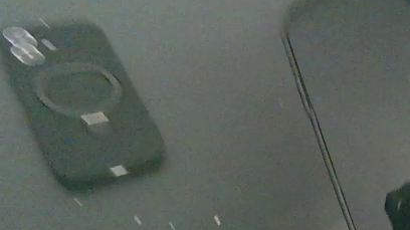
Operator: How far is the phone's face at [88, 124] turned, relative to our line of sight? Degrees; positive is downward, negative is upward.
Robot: -43
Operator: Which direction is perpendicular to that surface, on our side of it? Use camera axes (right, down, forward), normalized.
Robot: (0.10, -0.70, -0.71)
